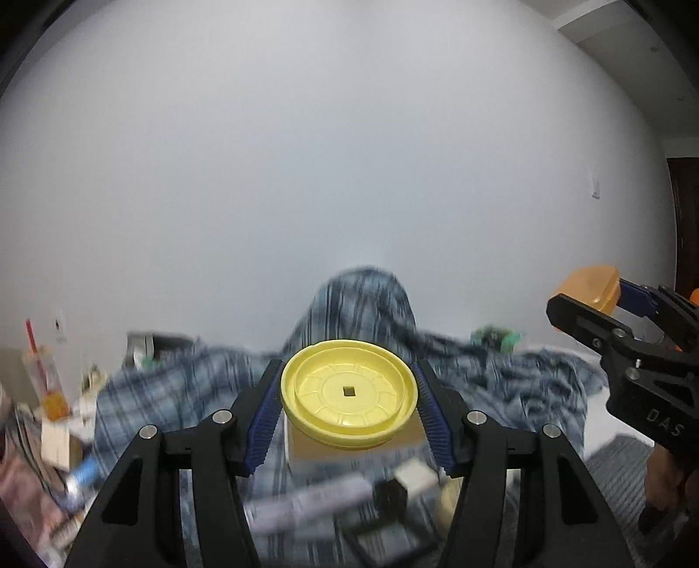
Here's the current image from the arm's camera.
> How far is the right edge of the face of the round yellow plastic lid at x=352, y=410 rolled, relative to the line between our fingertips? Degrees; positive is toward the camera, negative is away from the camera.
-4
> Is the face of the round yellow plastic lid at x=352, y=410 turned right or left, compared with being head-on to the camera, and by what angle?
Right by 6°
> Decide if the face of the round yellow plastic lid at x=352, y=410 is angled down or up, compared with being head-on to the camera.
Up
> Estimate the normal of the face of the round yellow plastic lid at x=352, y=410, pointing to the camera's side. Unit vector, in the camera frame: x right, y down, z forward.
x=0.09, y=-0.88, z=-0.47
